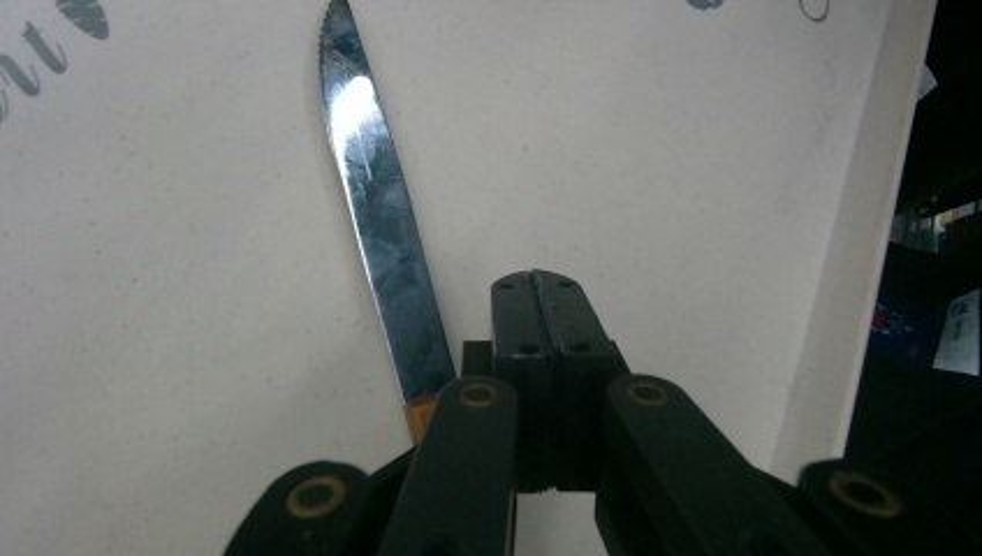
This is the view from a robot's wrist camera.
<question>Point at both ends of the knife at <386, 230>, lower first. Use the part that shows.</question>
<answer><442, 433> and <323, 2></answer>
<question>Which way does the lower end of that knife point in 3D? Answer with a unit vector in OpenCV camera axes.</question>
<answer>[0.29, 0.94, -0.17]</answer>
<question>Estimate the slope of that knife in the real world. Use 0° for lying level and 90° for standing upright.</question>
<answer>1 deg</answer>
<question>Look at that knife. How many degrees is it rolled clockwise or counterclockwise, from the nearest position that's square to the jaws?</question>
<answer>19 deg counterclockwise</answer>
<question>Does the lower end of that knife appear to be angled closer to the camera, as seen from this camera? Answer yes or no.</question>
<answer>yes</answer>
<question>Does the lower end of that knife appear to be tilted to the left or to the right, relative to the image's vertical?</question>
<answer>to the right</answer>
